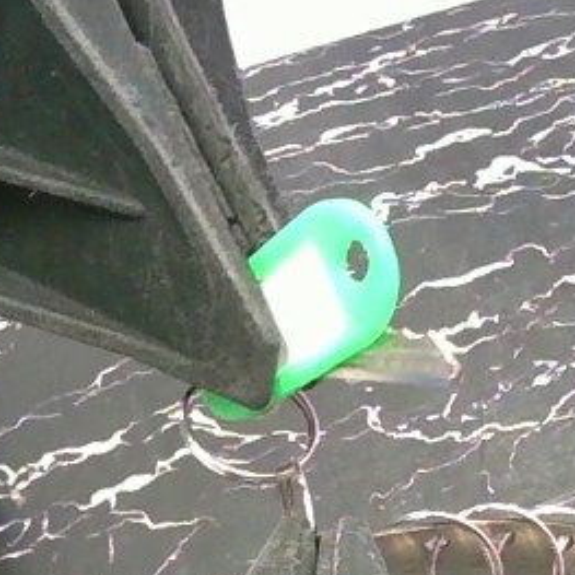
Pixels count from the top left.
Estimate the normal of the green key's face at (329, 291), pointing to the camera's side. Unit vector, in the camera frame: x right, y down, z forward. [-0.70, 0.07, -0.71]
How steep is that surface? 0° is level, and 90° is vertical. 61°
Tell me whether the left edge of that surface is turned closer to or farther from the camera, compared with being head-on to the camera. farther
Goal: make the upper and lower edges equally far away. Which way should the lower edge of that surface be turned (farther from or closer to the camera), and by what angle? turn it 5° closer to the camera
